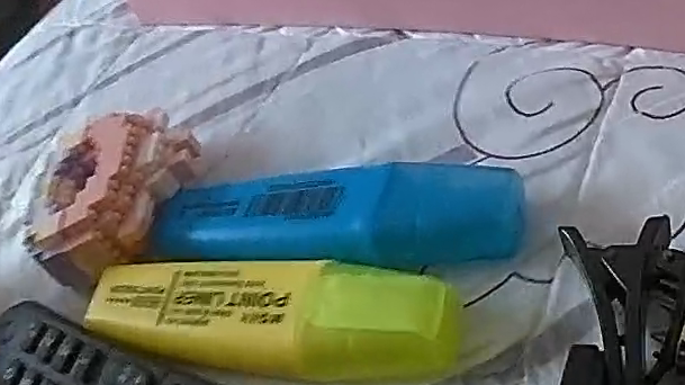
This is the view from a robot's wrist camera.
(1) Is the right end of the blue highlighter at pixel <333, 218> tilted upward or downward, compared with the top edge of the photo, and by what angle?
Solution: Up by 3 deg.
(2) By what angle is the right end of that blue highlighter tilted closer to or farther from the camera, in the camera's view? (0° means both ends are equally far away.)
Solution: Closer by 33 deg.
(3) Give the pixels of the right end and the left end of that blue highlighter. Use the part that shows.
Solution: <526, 209> and <144, 227>
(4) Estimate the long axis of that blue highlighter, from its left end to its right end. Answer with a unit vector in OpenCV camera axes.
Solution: x=0.87, y=-0.05, z=-0.49
